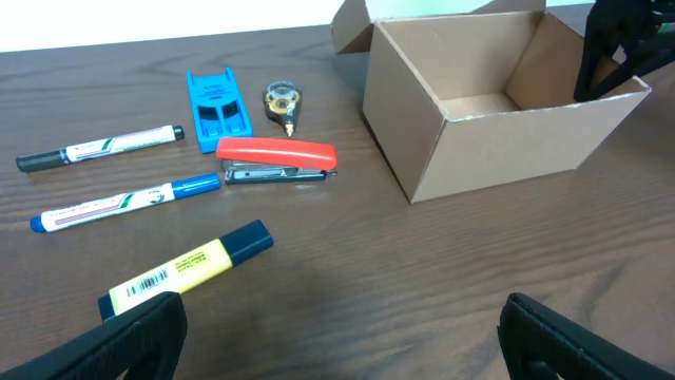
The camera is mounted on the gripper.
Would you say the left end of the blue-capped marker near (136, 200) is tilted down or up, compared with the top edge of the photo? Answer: down
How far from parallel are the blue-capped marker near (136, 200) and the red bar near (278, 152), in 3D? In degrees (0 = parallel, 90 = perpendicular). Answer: 21 degrees
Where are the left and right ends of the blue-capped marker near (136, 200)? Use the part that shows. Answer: (31, 226) and (219, 180)
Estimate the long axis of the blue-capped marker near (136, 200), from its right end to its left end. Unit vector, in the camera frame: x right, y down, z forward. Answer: [-0.91, 0.26, -0.32]
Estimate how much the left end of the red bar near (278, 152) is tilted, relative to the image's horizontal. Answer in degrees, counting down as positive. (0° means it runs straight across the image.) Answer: -5
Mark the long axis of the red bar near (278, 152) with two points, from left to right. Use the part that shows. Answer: (216, 146) and (336, 157)
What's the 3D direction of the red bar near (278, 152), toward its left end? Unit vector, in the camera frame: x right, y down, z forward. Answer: [-0.98, -0.07, -0.18]
